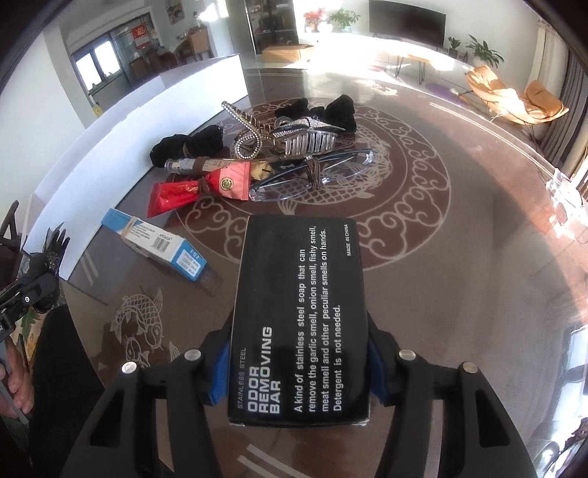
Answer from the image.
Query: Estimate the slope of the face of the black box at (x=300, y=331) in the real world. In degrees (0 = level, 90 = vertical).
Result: 7°
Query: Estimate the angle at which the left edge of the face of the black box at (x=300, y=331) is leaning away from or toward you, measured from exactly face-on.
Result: 1° toward
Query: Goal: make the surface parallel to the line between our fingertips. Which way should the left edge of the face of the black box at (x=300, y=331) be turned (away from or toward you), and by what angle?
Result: 0°
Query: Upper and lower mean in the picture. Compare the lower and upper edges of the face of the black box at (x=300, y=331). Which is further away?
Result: upper
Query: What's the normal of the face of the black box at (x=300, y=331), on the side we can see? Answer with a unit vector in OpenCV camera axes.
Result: x=0.00, y=-0.56, z=-0.83
